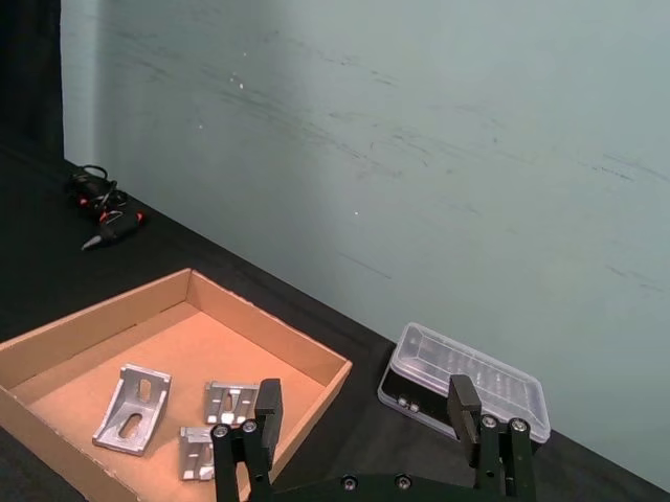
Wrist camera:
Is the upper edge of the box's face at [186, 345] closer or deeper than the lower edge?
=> deeper
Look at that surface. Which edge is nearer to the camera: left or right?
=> left
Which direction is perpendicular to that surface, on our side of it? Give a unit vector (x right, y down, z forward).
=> (0.31, -0.86, -0.40)
